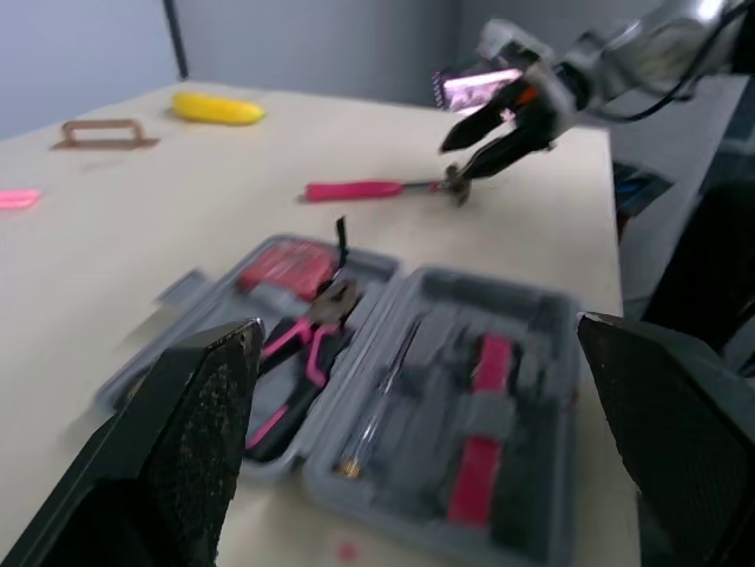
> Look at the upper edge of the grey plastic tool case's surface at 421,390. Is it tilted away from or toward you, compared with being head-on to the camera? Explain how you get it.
Normal (right, down, forward): [0.03, -0.80, -0.61]
Result: away from me
